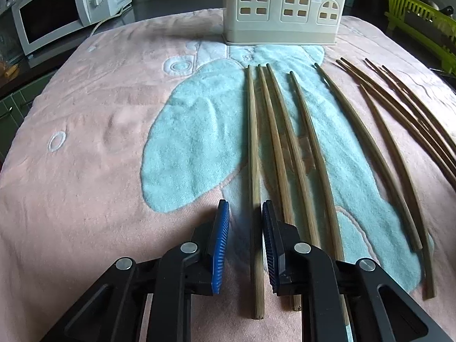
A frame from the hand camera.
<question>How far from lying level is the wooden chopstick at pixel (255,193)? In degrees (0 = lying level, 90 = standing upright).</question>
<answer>1°</answer>
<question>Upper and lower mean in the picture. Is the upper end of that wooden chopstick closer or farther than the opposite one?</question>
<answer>farther</answer>
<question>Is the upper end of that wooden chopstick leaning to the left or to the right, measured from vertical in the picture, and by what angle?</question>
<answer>left by 2°</answer>
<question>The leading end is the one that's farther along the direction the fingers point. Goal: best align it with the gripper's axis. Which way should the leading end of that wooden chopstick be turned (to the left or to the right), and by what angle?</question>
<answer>0°</answer>
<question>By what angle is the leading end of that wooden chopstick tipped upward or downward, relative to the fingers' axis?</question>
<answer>up by 37°</answer>
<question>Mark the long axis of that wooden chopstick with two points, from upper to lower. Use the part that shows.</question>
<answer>(250,65) and (258,319)</answer>
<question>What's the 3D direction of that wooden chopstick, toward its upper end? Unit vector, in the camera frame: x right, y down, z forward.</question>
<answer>x=0.04, y=-0.84, z=0.55</answer>
